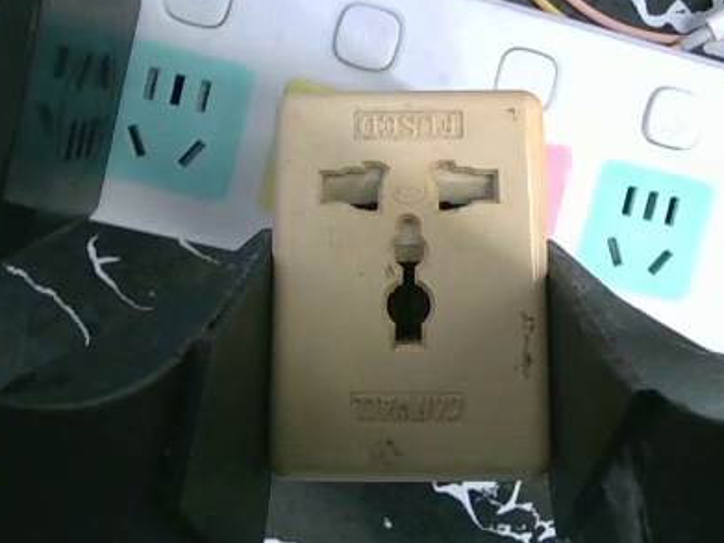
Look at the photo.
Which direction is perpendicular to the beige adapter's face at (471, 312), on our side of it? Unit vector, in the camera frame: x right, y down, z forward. [-0.10, 0.01, -1.00]
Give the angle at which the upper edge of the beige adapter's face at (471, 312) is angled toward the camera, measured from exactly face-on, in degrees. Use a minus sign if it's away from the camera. 4
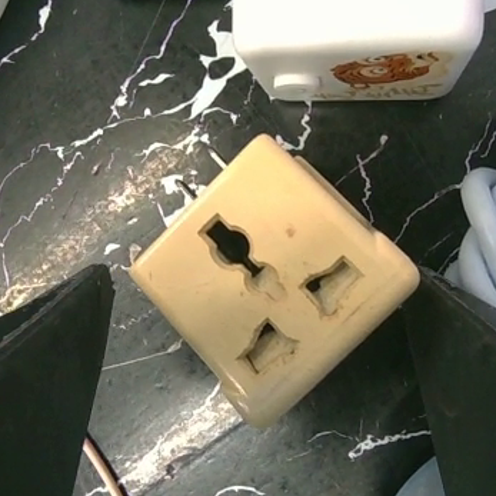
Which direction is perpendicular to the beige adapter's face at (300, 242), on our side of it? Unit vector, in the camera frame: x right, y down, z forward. [-0.21, 0.09, -0.97]
